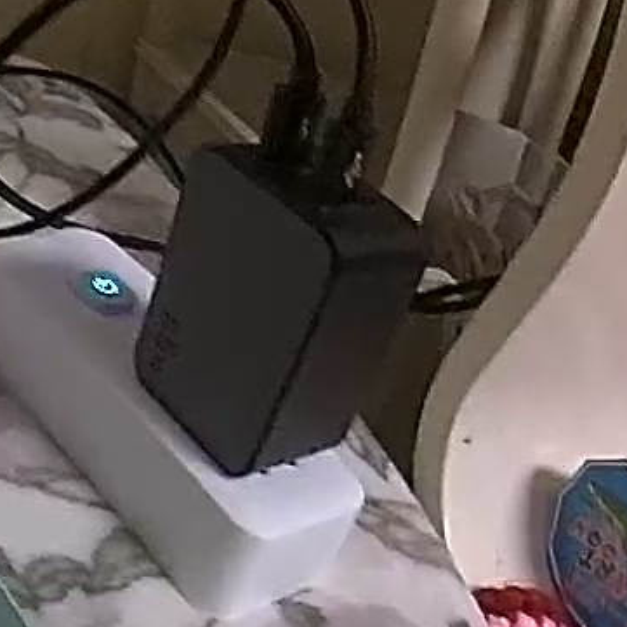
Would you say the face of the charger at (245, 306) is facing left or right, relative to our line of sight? left
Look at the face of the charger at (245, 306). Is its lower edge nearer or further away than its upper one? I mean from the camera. further away
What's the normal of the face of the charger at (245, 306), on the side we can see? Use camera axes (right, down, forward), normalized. [-0.60, 0.16, -0.79]
